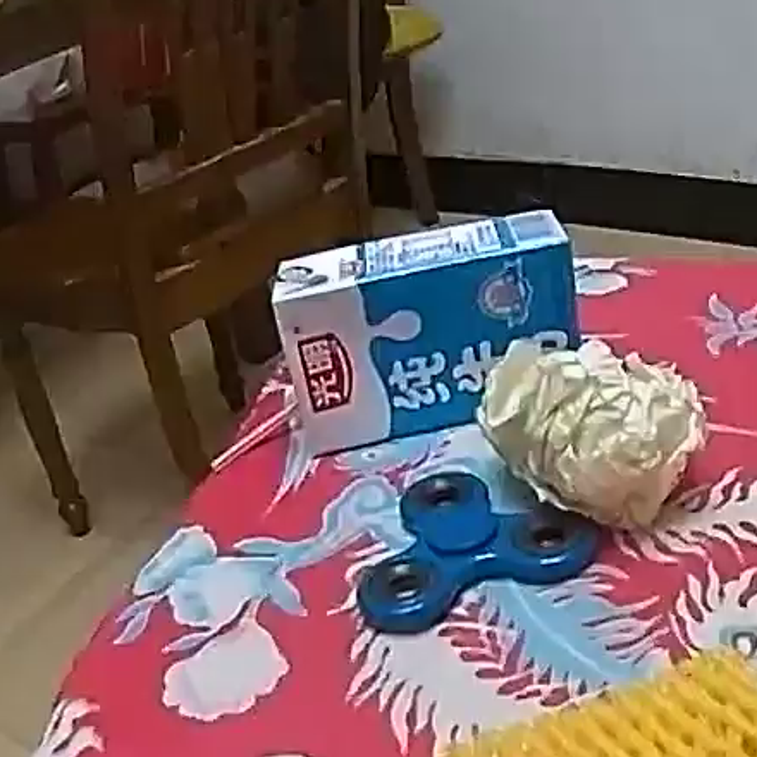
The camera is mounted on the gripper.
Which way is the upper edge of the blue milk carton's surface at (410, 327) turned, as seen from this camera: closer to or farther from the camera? closer
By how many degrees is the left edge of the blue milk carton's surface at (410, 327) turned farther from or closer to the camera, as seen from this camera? closer by 3°
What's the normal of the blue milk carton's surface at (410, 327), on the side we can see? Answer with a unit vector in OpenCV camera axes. x=0.03, y=0.43, z=-0.90
